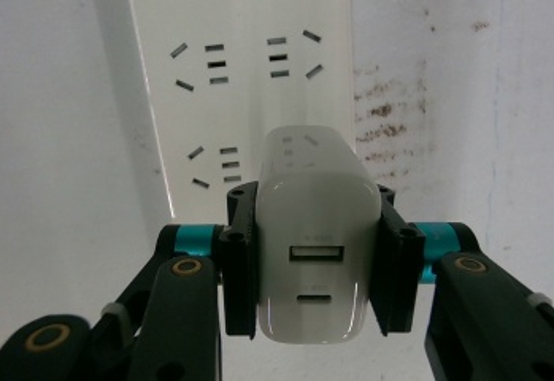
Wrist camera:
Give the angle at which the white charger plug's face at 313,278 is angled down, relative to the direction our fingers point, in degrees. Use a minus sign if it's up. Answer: 0
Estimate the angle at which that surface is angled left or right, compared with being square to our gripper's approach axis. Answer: left by 1°
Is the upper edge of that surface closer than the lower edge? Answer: yes
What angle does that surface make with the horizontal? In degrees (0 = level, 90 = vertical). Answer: 3°
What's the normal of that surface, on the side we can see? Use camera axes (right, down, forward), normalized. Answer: [0.01, 0.30, -0.95]
